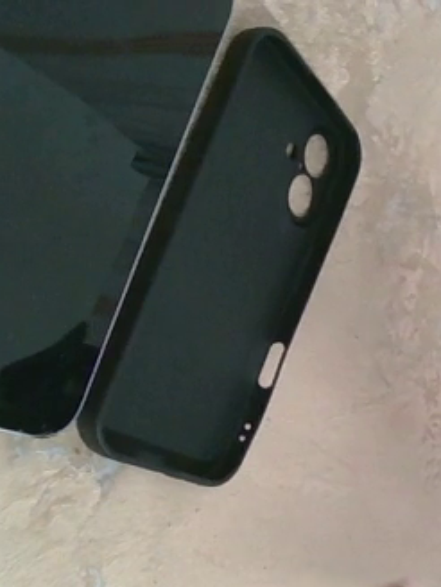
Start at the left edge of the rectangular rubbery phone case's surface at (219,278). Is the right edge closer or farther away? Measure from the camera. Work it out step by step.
Normal (right, down, forward): [0.74, 0.17, -0.65]
Result: Farther away
